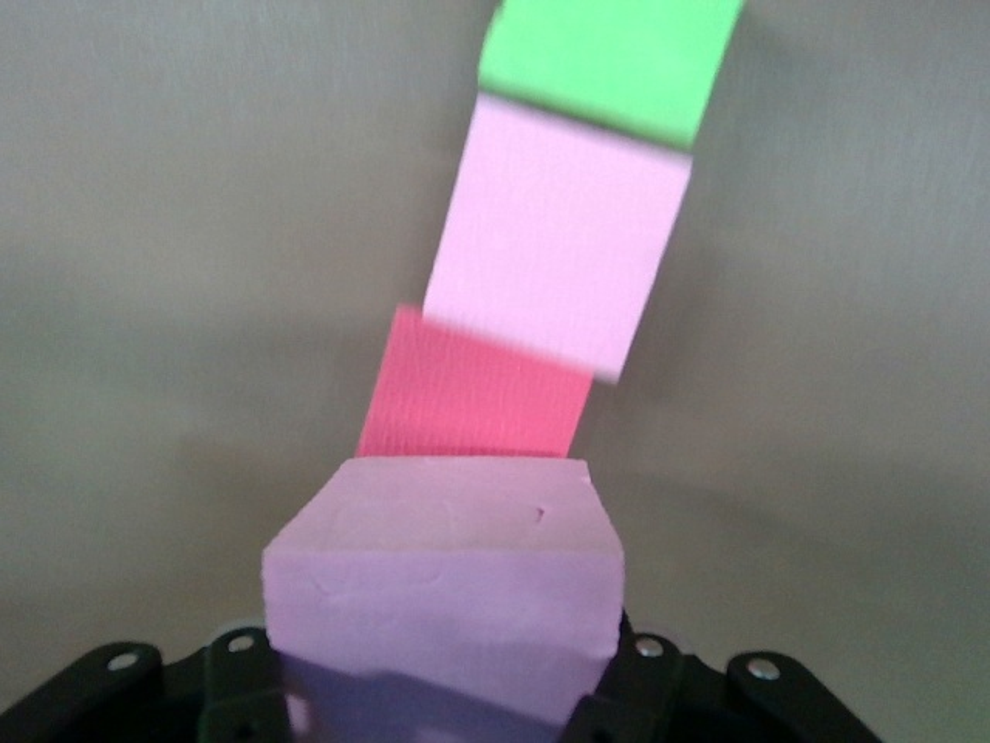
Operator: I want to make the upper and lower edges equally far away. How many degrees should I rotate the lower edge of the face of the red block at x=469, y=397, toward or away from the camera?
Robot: turn it 13 deg toward the camera
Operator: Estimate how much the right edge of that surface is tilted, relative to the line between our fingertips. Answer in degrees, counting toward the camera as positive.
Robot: 3
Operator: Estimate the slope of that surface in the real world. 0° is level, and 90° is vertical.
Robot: 3 deg
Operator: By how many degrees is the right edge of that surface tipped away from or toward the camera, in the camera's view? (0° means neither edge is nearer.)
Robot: 6 deg toward the camera
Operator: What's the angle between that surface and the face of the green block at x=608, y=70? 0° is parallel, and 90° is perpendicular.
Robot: 5 deg
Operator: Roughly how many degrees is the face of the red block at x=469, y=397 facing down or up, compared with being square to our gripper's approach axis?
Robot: 6 deg down
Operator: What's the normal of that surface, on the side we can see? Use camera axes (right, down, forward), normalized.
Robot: [-0.07, 0.17, -0.98]
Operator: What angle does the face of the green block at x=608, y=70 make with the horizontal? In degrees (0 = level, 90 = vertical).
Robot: 4 deg
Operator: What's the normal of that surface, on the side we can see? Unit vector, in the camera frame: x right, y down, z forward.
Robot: [-0.05, 0.26, -0.96]
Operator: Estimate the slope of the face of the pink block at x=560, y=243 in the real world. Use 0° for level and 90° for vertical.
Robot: 3 deg
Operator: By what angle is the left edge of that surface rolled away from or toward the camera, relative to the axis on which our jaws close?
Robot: 3 deg away from the camera
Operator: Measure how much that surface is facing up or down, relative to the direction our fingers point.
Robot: 10 deg down
